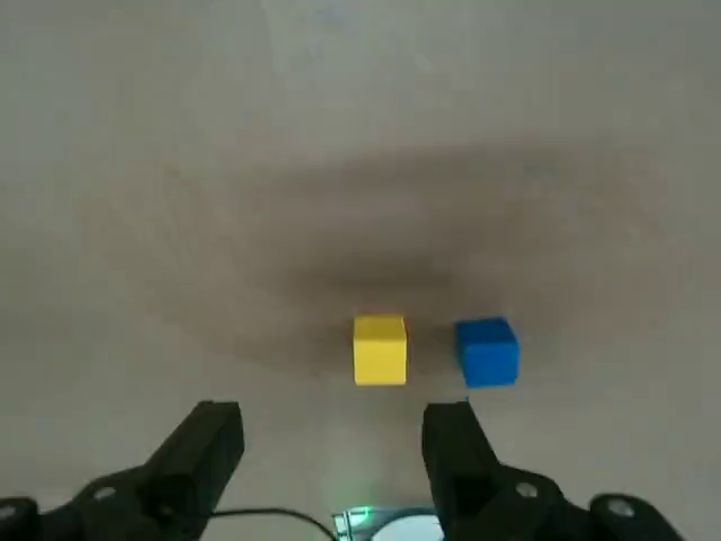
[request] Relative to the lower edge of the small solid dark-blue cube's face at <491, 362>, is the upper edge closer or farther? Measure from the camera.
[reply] Closer.
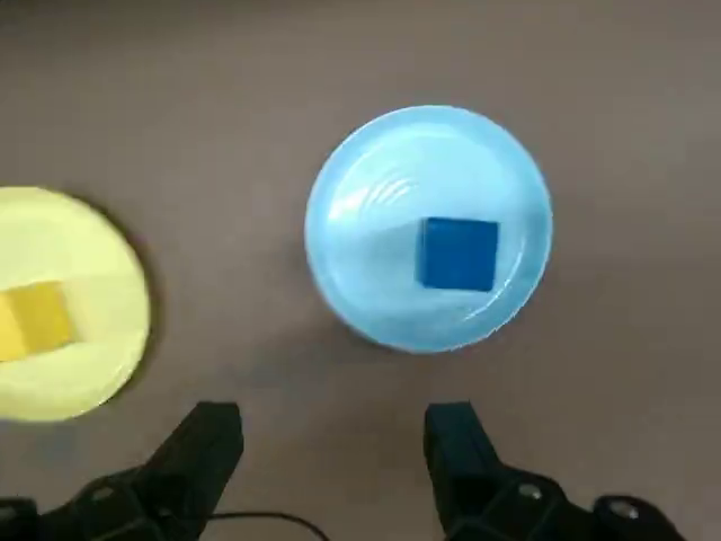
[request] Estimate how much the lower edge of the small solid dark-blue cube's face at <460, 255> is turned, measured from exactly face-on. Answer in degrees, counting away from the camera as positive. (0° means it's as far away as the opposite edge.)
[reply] 5
